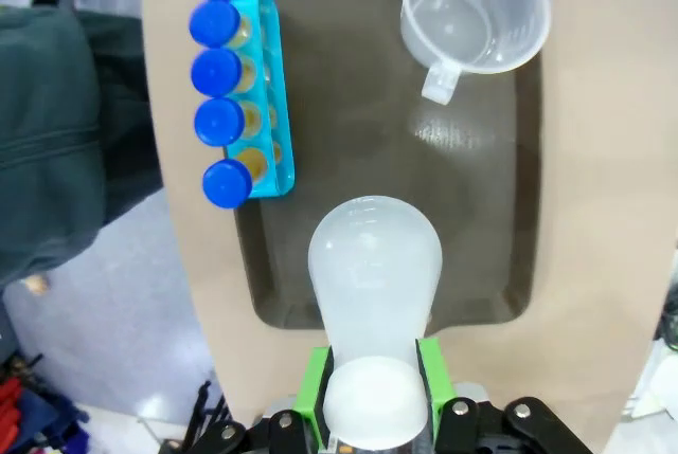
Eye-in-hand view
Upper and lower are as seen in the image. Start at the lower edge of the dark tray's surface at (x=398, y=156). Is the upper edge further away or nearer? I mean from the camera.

Nearer

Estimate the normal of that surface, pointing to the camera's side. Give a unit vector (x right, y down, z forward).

x=-0.11, y=0.33, z=-0.94

